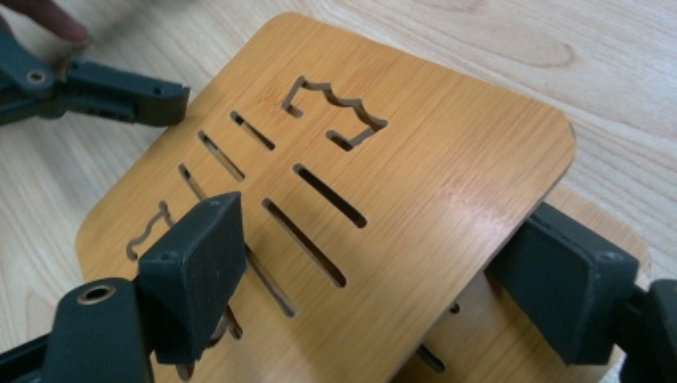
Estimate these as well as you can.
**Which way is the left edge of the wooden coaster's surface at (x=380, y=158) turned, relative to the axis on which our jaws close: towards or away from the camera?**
Away

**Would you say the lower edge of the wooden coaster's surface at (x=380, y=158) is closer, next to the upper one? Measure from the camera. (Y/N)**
Y

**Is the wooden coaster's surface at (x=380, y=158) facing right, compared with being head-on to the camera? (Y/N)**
N

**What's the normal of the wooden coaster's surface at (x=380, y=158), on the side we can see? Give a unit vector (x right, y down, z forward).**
x=-0.39, y=-0.34, z=-0.86

